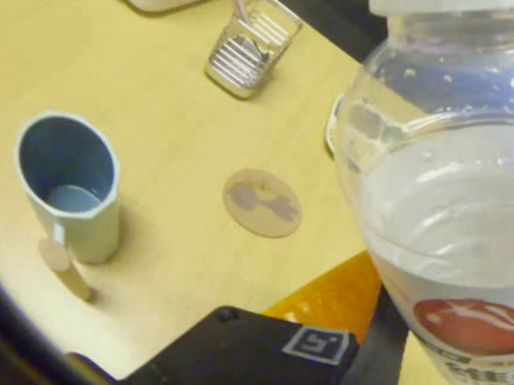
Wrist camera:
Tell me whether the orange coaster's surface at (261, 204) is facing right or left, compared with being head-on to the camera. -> right
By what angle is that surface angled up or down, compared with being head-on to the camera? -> 34° up
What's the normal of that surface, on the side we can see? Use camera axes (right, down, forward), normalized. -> x=0.35, y=-0.55, z=-0.76
